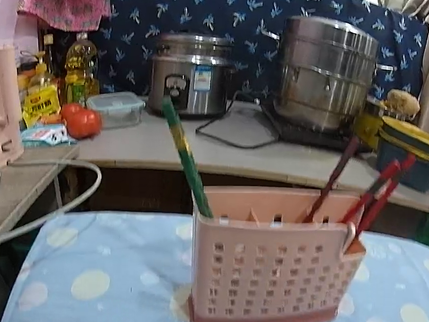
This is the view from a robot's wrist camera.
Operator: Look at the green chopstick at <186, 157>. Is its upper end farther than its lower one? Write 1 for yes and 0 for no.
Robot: 0
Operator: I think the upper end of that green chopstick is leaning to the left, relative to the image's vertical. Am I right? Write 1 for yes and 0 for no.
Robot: 1
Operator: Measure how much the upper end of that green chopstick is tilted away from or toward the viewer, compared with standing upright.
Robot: 3 deg away
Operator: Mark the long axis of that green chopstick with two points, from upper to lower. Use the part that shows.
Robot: <164, 96> and <207, 219>
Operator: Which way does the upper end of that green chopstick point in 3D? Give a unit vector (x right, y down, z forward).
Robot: [-0.27, -0.90, -0.33]
